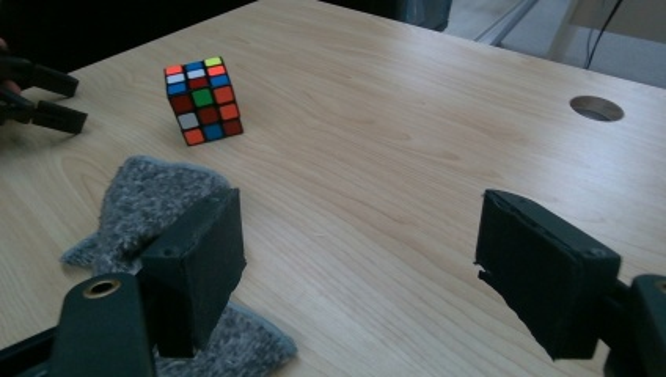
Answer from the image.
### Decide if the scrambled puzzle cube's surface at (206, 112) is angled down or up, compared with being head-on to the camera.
Down

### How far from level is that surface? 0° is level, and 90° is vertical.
89°

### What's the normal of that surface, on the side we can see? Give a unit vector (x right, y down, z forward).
[0.35, 0.66, -0.66]

